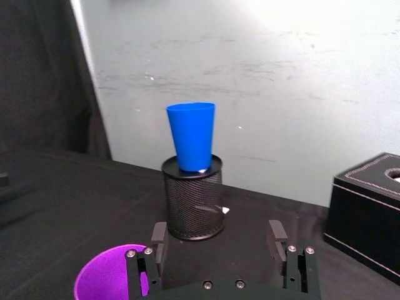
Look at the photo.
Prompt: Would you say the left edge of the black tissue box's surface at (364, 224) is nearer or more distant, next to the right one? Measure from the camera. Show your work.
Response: Normal (right, down, forward): x=-0.85, y=0.24, z=-0.46
Result: More distant.

